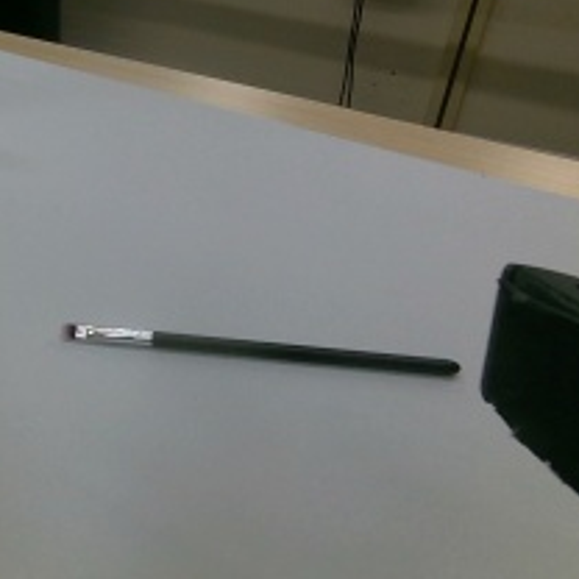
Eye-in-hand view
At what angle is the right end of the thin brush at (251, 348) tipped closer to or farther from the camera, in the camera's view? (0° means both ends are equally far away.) Farther from the camera by 5°
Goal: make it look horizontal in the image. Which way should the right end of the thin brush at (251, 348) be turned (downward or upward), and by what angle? Turn it upward by 5°
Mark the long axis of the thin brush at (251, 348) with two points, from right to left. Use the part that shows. (460, 368) and (64, 330)
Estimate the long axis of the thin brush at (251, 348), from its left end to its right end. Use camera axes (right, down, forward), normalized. (0.99, 0.08, 0.14)
